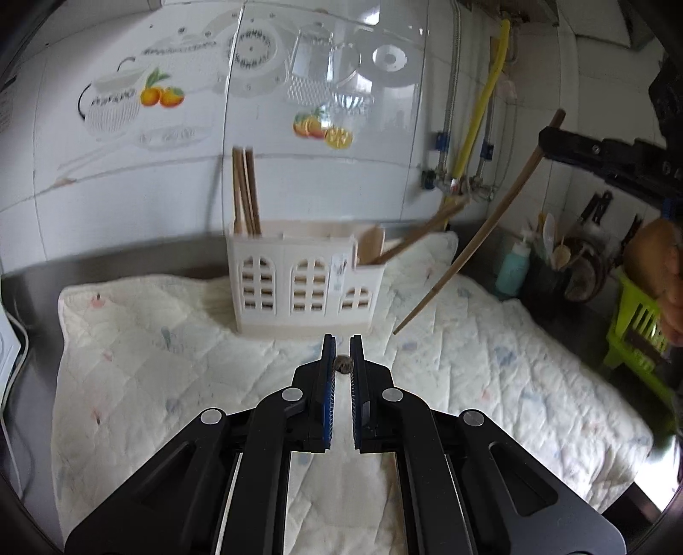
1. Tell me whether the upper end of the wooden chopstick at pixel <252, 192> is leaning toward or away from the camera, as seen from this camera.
toward the camera
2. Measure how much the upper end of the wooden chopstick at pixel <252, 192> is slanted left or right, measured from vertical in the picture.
left by 6 degrees
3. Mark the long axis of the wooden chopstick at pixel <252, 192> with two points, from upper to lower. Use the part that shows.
<249, 148> and <258, 236>
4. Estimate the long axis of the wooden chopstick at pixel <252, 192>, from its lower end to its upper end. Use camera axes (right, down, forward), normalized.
(0.10, -0.65, -0.75)
